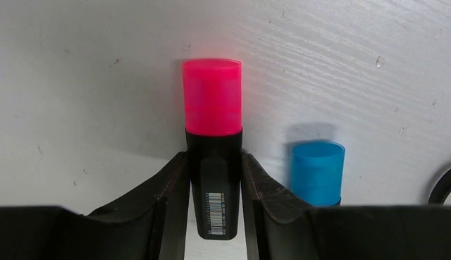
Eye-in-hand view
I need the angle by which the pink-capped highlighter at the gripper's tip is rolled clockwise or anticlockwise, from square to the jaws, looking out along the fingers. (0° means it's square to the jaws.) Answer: 1° anticlockwise
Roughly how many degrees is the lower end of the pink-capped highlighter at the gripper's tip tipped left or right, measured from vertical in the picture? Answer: 3° right
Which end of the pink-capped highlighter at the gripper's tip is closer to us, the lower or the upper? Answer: upper
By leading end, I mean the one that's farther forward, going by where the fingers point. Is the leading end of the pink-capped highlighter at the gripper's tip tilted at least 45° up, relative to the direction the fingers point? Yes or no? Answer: yes
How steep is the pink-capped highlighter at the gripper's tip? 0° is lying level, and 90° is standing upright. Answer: 0°
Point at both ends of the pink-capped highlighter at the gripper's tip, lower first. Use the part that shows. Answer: (220, 240) and (209, 58)
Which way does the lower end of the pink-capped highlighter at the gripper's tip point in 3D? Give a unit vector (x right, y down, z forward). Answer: (0.03, 0.90, 0.44)
